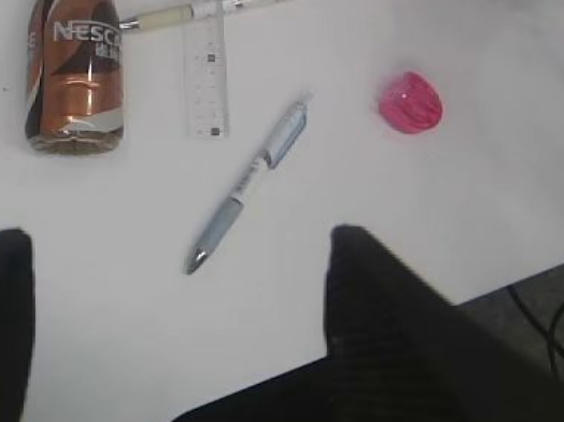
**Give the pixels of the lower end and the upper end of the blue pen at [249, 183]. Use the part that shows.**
[185, 272] and [312, 96]

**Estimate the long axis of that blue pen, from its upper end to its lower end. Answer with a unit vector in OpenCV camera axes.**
(-0.54, 0.78, -0.33)

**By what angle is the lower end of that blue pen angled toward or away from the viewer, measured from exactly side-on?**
20 degrees toward the viewer

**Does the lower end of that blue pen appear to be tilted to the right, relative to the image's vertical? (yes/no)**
no

